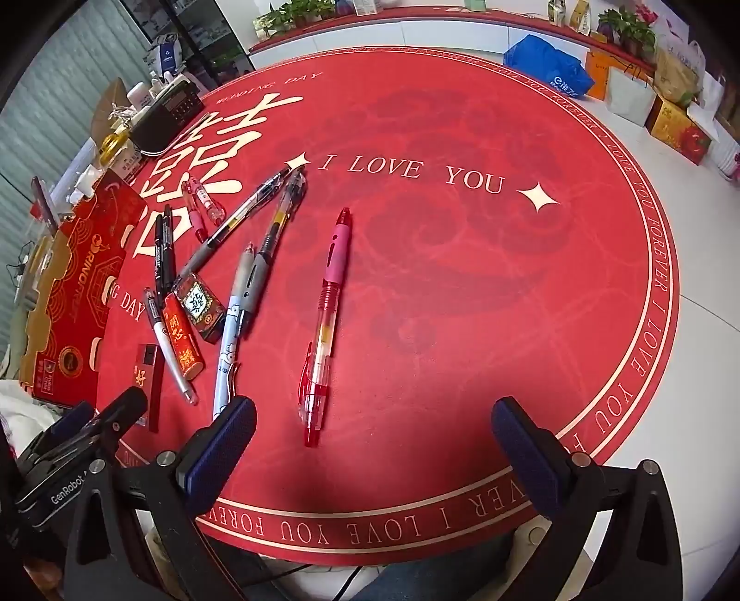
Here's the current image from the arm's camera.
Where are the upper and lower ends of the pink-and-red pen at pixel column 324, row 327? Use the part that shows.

column 349, row 208 and column 306, row 446

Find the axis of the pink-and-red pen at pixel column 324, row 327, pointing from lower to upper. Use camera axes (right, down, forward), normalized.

(0.14, -0.93, 0.33)

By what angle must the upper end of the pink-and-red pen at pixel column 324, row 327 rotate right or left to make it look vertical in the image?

Turn it 10 deg left.

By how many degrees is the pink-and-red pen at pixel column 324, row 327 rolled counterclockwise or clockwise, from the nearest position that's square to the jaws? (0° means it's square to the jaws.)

9 deg clockwise.

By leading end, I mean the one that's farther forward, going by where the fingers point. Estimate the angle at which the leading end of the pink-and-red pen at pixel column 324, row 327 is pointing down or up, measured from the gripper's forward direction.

58 deg up.

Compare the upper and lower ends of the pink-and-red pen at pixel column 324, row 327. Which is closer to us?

Lower.

